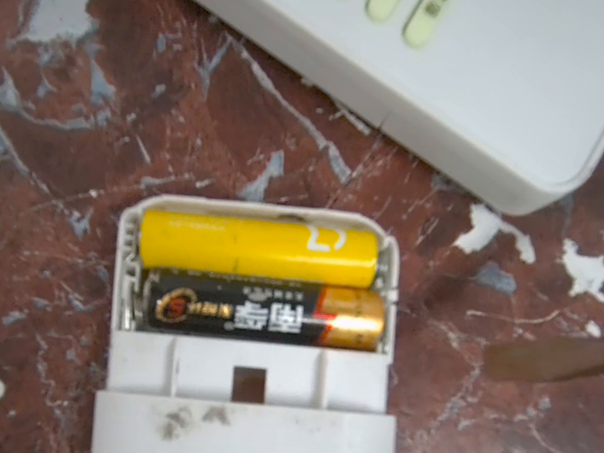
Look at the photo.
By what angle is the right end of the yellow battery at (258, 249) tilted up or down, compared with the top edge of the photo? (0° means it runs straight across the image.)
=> down by 7°
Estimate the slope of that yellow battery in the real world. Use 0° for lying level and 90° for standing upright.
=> 1°
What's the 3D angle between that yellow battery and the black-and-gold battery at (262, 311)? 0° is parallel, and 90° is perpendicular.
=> 1°
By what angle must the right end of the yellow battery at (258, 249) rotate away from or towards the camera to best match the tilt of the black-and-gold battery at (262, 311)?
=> 0°
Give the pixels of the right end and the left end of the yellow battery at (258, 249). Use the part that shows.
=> (377, 263) and (140, 236)
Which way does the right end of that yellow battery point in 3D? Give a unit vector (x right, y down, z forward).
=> x=0.98, y=0.12, z=0.13
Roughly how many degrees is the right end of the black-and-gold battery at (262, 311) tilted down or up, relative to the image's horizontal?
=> down by 8°
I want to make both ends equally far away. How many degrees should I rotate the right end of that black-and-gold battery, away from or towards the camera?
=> turn it towards the camera by 4°
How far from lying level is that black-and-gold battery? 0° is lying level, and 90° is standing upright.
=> 2°
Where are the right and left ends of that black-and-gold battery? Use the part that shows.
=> (385, 328) and (143, 295)
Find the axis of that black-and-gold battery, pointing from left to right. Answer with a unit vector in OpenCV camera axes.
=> x=0.98, y=0.14, z=0.12
